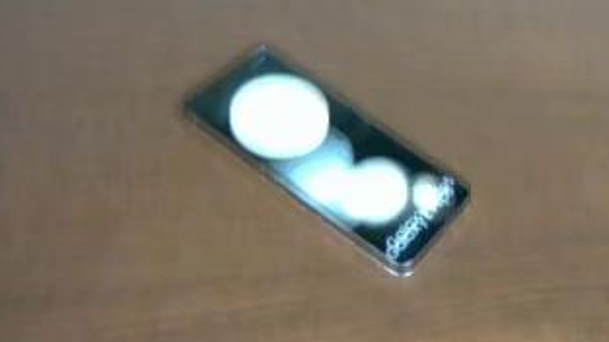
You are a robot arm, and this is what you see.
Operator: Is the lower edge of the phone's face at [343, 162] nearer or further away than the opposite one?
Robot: nearer
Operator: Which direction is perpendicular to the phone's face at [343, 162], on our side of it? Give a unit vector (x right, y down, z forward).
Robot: [0.01, -0.58, -0.82]
